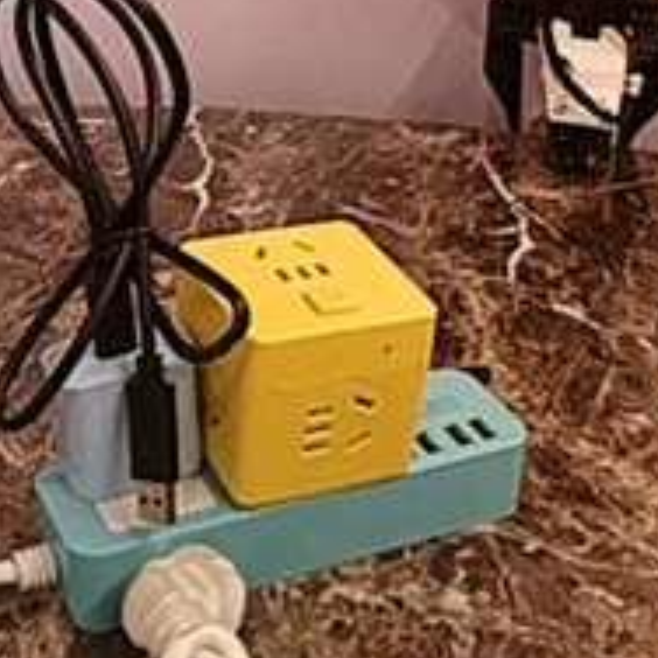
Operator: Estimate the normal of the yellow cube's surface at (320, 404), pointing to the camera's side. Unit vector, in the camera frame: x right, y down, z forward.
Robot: [0.43, 0.51, -0.74]
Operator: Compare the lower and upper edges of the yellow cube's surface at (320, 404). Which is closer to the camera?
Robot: The upper edge
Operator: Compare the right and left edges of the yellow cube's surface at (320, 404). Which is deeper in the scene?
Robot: The right edge
